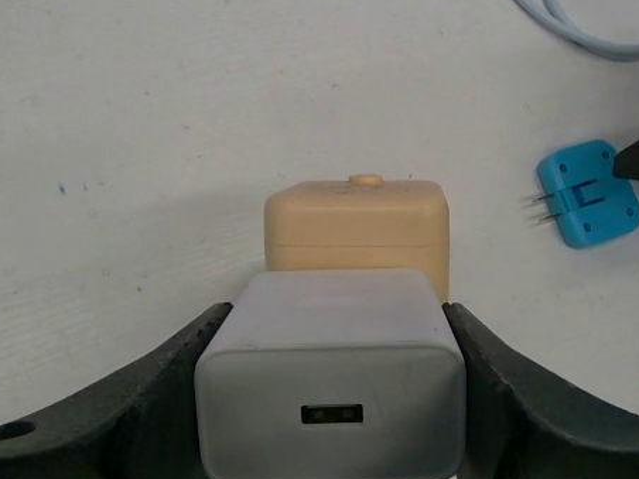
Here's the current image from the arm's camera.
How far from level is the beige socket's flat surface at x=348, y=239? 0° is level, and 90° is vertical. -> 31°
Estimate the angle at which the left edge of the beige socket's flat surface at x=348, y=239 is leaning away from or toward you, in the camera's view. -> away from me by 6°
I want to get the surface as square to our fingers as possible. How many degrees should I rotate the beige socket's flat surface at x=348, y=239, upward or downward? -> turn it downward by 38°
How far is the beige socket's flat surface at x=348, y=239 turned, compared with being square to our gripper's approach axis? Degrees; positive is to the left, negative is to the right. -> 5
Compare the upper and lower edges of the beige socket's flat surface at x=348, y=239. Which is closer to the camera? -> the upper edge
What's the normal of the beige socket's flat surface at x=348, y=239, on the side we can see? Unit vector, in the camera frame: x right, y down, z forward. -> [-0.15, 0.22, -0.96]
